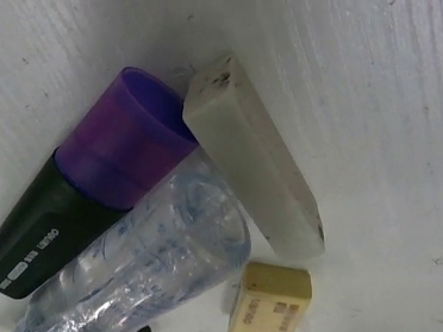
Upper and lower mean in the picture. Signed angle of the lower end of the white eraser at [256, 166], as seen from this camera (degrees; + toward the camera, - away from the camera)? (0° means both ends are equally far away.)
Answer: -33
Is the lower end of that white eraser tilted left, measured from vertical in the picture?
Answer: nope
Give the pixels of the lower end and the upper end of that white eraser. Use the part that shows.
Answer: [311, 258] and [199, 71]
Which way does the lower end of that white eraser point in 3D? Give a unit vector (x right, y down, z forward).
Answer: (0.49, 0.72, 0.49)
